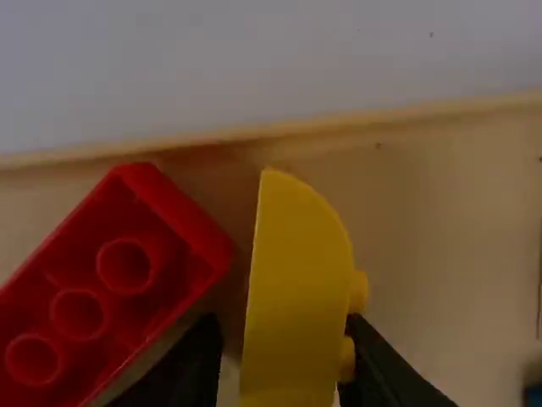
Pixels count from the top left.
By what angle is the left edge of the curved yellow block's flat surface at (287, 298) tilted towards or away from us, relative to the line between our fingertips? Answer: 4° towards us
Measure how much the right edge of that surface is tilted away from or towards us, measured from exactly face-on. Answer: 5° away from us
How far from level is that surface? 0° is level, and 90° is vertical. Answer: 7°
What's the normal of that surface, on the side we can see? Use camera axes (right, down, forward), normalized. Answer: [0.04, -0.02, -1.00]
